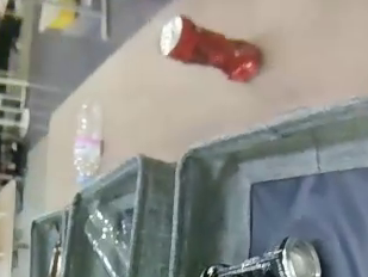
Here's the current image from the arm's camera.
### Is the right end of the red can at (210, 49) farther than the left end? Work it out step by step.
Ends: right (259, 69); left (161, 32)
Axis, left to right (right, down, forward): x=0.76, y=0.14, z=0.64
Result: Yes.

